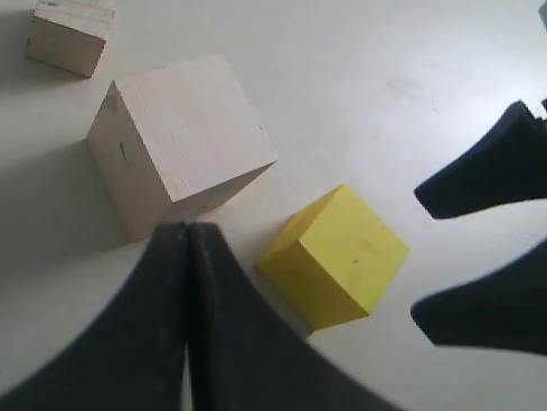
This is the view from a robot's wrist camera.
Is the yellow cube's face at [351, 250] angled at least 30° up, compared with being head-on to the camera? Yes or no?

No

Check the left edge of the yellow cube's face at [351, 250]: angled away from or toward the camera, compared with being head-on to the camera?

Toward

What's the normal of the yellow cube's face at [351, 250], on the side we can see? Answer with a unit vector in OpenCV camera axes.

(0.46, -0.35, -0.81)

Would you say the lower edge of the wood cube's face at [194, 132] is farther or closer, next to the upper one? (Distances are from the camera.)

Closer

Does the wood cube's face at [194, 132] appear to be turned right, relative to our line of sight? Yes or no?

Yes

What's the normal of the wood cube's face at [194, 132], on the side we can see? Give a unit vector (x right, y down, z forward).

(0.49, -0.35, -0.80)

